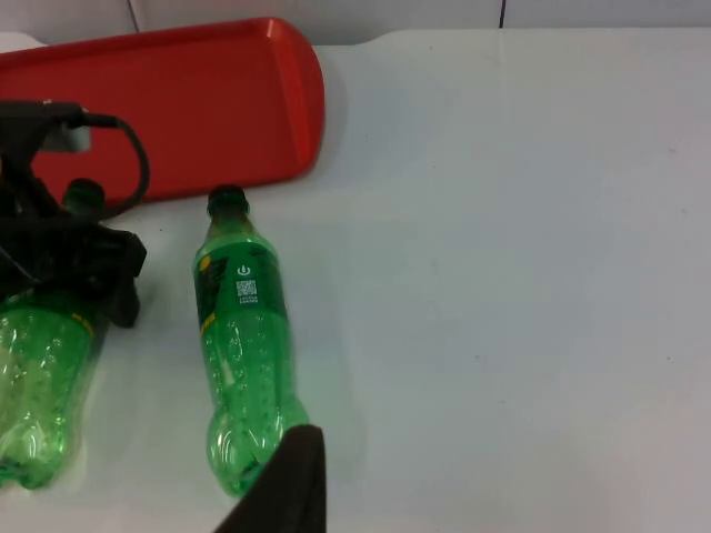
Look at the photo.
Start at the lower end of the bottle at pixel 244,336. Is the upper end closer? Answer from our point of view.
no
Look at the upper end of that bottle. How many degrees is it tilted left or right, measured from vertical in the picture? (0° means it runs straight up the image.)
7 deg left
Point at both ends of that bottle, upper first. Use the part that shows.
226,185 and 261,492
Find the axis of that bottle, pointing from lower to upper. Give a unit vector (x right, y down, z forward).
x=-0.19, y=-0.77, z=0.60
